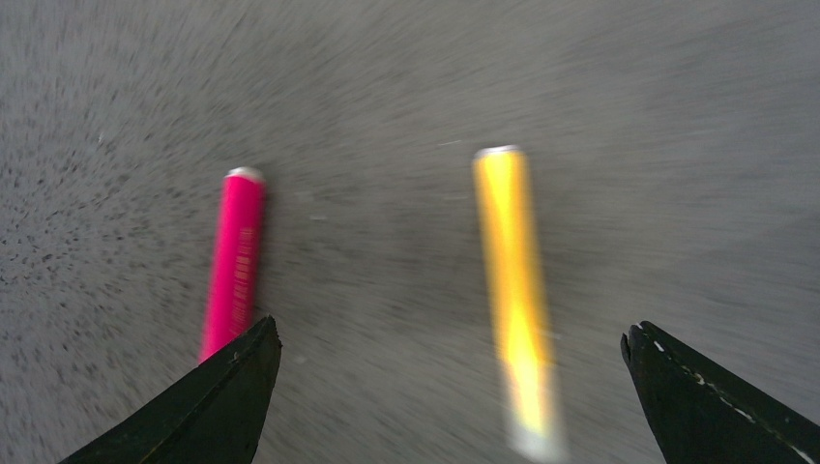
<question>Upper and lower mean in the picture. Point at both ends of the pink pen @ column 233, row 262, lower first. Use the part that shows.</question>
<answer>column 216, row 362 and column 249, row 167</answer>
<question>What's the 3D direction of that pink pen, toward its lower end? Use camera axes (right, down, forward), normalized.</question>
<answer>[-0.03, 0.95, -0.32]</answer>
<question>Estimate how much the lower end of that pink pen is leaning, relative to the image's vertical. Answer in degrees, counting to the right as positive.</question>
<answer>-9</answer>
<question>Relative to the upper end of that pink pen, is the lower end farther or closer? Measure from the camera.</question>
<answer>Closer</answer>
